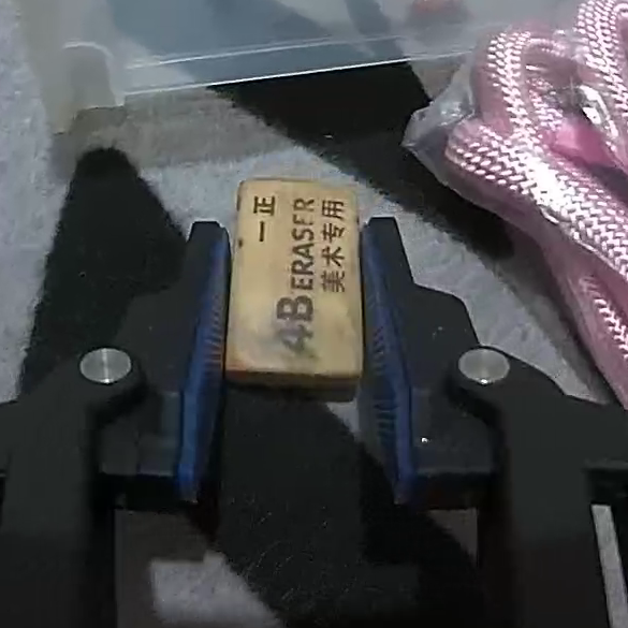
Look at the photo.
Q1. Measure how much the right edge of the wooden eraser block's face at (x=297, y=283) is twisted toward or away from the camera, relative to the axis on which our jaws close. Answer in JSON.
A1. {"direction": "away", "degrees": 4}

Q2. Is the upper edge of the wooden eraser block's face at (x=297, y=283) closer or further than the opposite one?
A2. Further.

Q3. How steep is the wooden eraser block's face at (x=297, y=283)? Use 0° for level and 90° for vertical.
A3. 1 deg.

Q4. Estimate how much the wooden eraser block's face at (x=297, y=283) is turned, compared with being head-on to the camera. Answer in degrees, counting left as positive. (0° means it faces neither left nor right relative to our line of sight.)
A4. -6

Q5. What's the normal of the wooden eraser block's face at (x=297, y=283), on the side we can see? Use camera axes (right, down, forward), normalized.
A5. [0.11, -0.34, -0.93]

